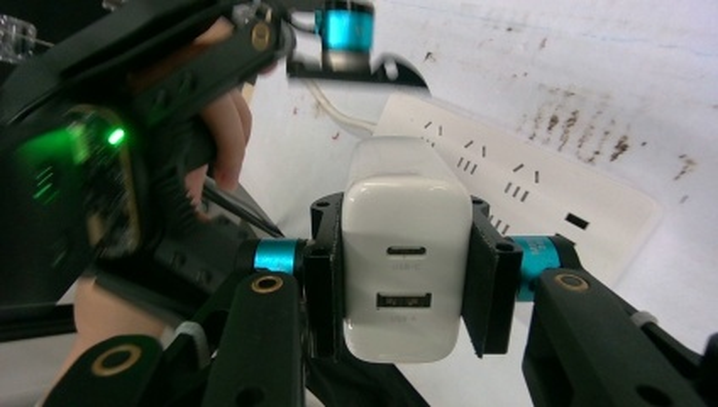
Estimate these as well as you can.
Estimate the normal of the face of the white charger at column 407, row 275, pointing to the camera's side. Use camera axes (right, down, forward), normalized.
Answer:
(0.01, 0.32, -0.95)
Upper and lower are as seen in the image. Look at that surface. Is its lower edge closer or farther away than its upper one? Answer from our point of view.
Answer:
Farther away
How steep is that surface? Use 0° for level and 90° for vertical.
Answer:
50 deg
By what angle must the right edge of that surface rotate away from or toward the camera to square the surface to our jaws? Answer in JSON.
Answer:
{"turn": "none", "degrees": 0}
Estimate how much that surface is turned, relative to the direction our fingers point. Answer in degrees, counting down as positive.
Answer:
0
